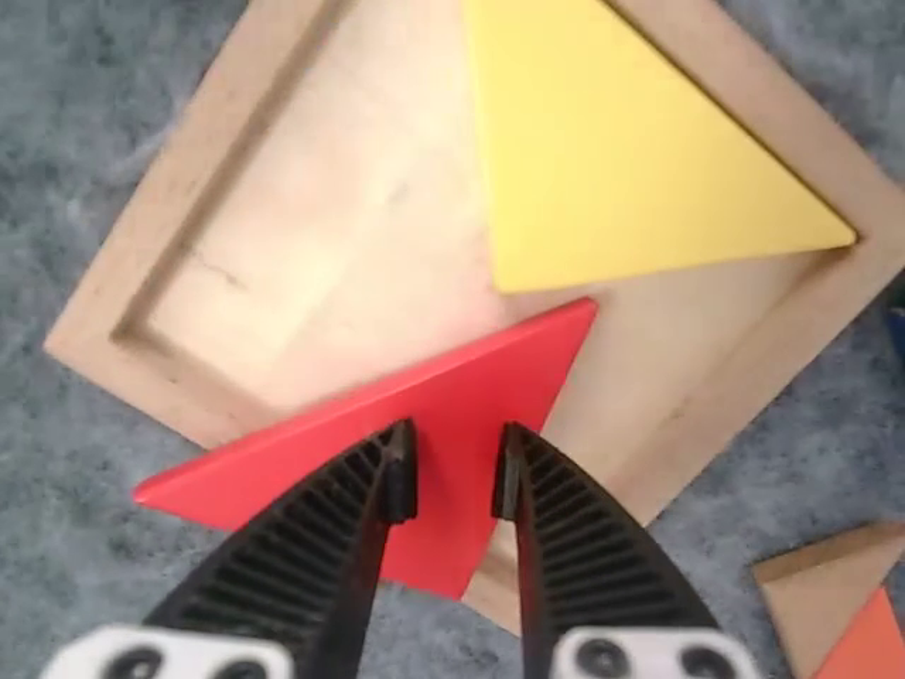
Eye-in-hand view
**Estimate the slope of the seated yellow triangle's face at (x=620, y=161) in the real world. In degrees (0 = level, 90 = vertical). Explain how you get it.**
Normal (right, down, forward): x=-0.01, y=0.33, z=-0.94
Up: x=0.02, y=0.36, z=-0.93
Result: 2 deg

